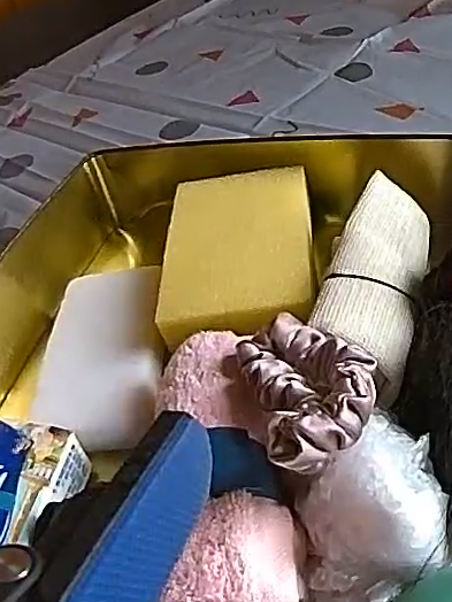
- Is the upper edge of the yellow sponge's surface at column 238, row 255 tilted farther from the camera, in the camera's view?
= yes
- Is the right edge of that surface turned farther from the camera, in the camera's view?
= no
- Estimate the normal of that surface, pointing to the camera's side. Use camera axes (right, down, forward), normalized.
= (-0.24, -0.69, -0.68)
